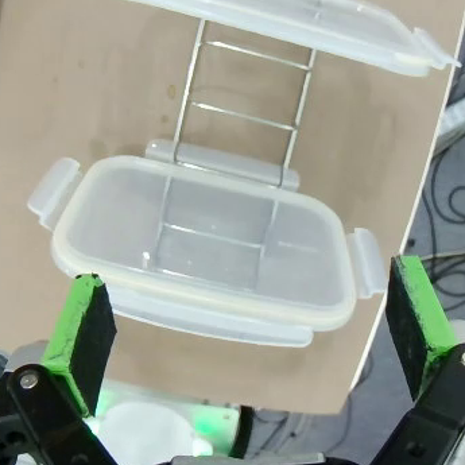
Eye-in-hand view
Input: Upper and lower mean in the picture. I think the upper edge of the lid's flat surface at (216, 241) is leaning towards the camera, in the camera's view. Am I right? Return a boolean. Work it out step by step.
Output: Normal (right, down, forward): [0.22, -0.82, -0.53]
Result: False
